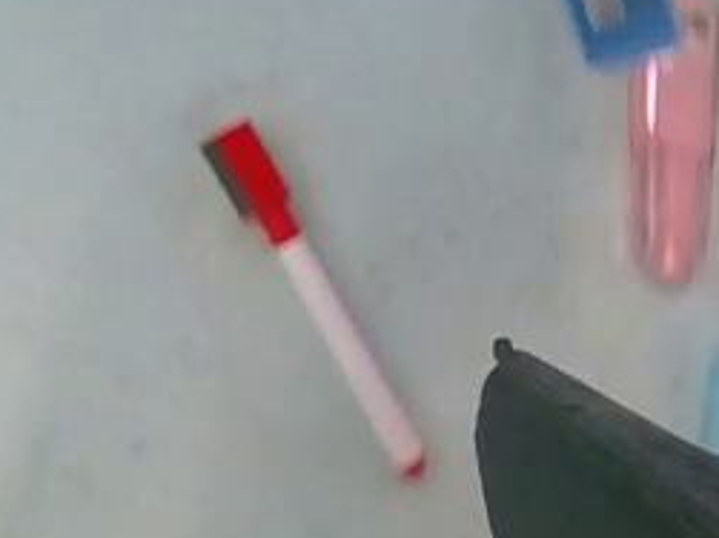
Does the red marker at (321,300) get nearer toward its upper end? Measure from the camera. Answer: yes
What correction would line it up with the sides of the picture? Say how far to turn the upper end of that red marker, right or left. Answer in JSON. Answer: {"turn": "right", "degrees": 30}
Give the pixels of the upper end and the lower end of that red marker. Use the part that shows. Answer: (225,130) and (421,477)
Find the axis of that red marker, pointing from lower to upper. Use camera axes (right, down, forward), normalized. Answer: x=-0.47, y=-0.86, z=-0.22
